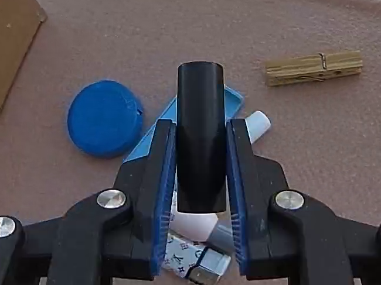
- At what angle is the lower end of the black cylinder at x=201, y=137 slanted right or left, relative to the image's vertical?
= 1 degree left
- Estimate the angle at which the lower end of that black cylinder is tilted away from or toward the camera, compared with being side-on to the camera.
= 3 degrees toward the camera
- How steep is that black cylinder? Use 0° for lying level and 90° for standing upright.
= 12 degrees
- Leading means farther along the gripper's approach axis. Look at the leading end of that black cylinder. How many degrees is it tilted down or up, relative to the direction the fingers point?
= 56 degrees up
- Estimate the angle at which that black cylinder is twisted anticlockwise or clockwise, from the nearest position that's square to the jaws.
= 1 degree clockwise
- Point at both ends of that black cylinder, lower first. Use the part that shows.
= x=199, y=212 and x=203, y=61
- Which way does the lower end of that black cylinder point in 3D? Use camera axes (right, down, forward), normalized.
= [-0.03, 1.00, -0.04]
